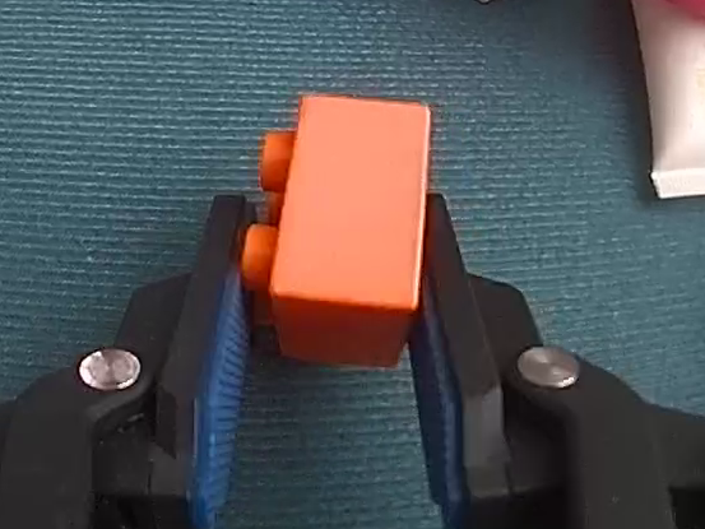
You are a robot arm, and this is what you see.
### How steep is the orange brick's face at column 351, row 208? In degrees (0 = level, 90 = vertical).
3°

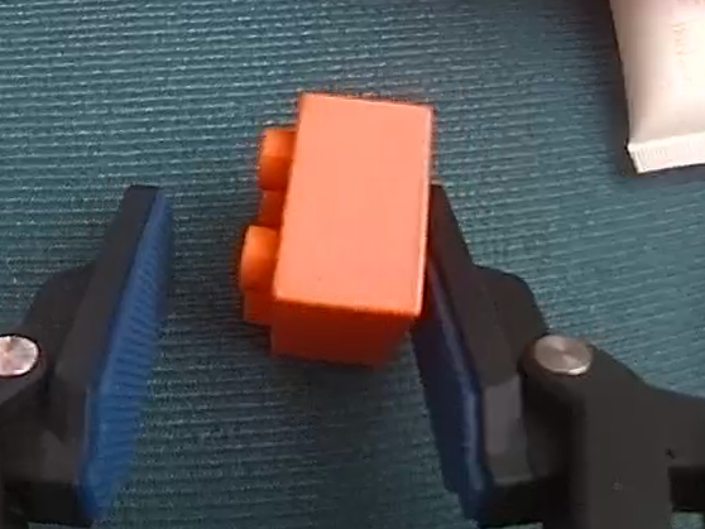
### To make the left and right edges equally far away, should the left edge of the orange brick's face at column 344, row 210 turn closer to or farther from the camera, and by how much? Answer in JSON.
{"turn": "farther", "degrees": 5}

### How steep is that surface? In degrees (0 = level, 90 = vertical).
3°

